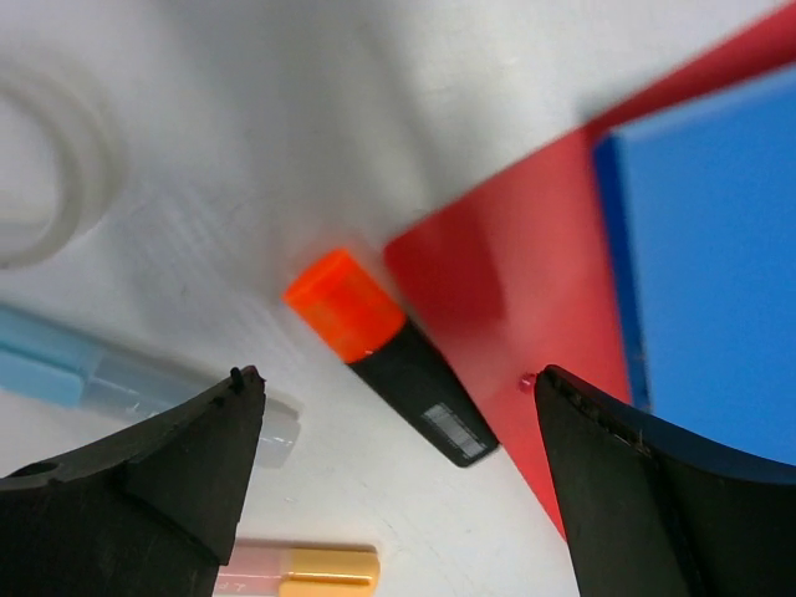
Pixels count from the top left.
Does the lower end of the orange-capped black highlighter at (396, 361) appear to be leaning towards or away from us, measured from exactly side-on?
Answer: Away from us.
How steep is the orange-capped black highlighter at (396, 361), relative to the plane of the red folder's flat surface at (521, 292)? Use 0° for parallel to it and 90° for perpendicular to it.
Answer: 3°.
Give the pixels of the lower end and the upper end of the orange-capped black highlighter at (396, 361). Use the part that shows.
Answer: (485, 460) and (310, 265)
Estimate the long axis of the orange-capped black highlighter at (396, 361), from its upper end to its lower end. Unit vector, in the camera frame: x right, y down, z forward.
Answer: [0.58, 0.70, 0.42]
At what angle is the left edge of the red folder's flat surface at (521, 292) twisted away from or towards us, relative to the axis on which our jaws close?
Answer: Towards us by 5°.
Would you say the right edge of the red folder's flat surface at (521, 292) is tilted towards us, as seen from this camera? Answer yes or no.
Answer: No.
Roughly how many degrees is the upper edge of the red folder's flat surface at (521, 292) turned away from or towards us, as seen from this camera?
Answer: Towards us by 24°.
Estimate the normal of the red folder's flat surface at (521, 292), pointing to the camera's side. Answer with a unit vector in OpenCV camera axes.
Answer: [0.08, 0.40, -0.91]
